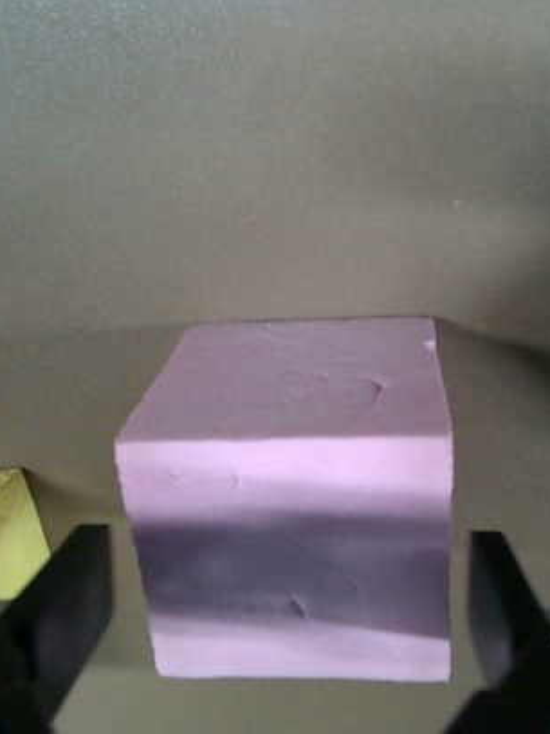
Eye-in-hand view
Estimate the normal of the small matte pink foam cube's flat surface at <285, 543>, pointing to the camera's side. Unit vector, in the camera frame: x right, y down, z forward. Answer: (-0.15, 0.42, -0.89)
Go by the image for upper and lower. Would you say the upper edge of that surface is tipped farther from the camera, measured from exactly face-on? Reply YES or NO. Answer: NO
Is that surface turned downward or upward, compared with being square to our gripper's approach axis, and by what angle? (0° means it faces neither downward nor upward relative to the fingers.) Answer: down by 15°
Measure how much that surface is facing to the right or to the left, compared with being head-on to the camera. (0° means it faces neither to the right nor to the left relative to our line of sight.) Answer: left by 10°
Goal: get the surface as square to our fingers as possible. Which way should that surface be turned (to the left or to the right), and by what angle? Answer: turn it right by 5°
